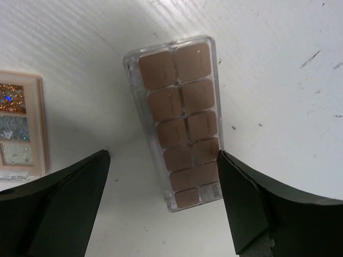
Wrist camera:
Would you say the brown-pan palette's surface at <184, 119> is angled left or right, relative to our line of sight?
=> Right
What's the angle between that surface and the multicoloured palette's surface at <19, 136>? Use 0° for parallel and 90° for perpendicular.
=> 1°
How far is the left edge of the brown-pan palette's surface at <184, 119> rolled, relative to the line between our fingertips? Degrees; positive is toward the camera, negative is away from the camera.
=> 10
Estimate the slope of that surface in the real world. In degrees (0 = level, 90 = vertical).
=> 1°
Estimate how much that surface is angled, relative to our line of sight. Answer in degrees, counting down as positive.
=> 26
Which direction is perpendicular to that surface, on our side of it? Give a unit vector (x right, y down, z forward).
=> (0.16, 0.47, -0.87)
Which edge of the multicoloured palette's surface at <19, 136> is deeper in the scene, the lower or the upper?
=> Lower
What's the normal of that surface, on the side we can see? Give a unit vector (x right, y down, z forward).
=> (0.16, 0.48, -0.86)
